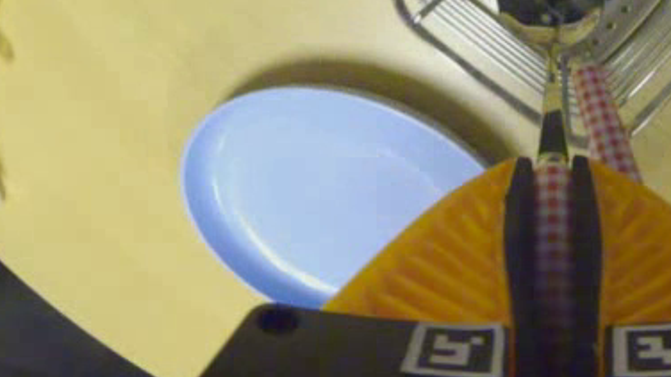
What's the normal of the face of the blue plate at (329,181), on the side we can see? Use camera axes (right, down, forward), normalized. (-0.27, 0.55, -0.79)
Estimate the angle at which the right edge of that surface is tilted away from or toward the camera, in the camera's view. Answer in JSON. {"direction": "toward", "degrees": 19}
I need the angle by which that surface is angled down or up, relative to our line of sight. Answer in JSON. {"direction": "down", "degrees": 34}
